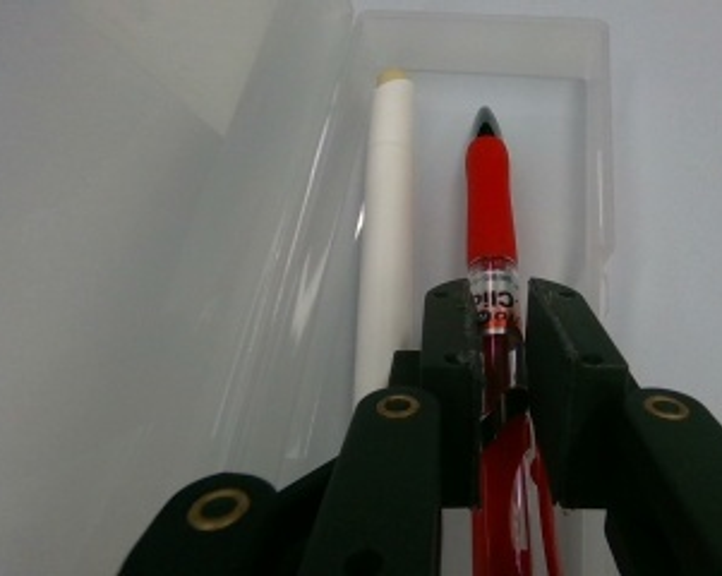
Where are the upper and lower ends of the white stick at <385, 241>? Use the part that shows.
<394, 70> and <378, 405>

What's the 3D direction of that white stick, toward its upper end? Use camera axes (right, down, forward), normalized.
[0.06, -0.91, 0.41]

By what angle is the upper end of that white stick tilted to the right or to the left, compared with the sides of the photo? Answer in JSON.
{"direction": "right", "degrees": 3}

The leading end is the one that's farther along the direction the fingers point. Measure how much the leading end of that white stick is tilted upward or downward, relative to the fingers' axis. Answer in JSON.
{"direction": "up", "degrees": 48}

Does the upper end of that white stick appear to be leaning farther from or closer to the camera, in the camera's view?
farther

